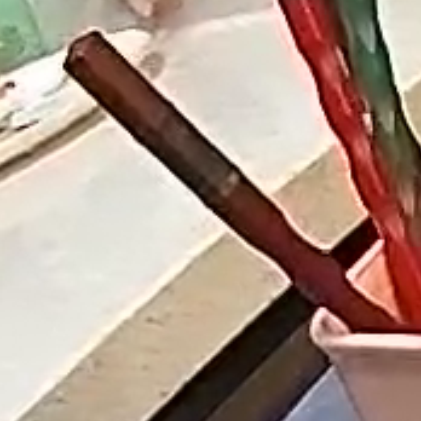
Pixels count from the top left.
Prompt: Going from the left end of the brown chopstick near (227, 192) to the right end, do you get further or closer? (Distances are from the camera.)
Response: Further.

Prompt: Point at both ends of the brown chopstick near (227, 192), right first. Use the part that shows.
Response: (388, 341) and (72, 40)

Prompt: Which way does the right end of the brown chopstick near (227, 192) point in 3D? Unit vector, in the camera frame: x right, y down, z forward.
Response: [0.70, 0.61, 0.38]

